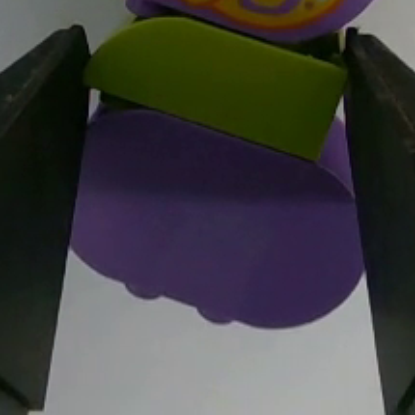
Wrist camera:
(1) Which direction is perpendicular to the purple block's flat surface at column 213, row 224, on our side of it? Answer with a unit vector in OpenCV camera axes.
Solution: (-0.12, 0.53, -0.84)
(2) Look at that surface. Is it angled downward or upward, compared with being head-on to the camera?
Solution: Down.
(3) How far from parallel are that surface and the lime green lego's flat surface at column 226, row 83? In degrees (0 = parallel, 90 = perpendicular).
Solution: 2°.
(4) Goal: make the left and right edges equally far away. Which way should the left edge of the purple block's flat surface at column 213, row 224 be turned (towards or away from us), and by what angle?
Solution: Turn it 7° towards us.
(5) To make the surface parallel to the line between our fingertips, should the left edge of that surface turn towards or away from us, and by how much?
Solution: Turn it 4° towards us.
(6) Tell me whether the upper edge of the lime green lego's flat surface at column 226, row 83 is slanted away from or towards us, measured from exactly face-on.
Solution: Towards.
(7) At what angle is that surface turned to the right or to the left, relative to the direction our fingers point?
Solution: 7° left.
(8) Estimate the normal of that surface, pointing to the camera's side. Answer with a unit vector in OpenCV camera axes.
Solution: (-0.14, 0.52, -0.84)
